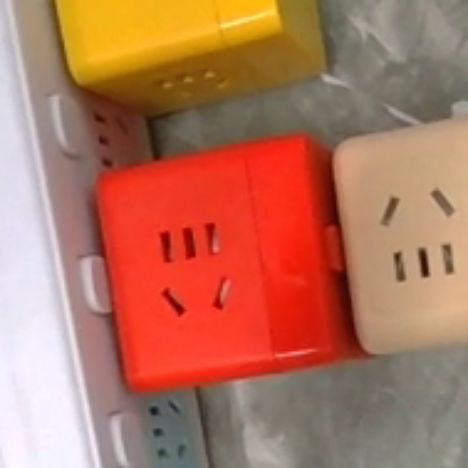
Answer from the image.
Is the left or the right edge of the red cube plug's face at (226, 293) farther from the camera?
left
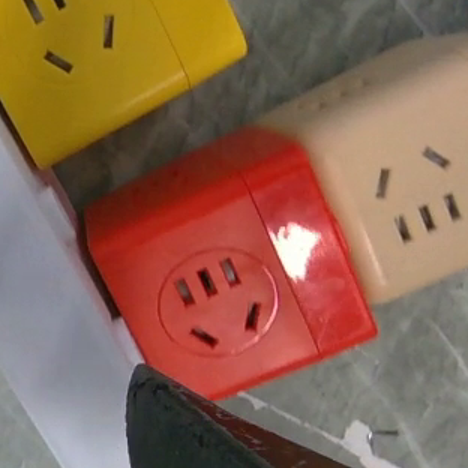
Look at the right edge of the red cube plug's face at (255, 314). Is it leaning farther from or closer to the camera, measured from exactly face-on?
farther
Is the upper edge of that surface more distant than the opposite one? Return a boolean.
false
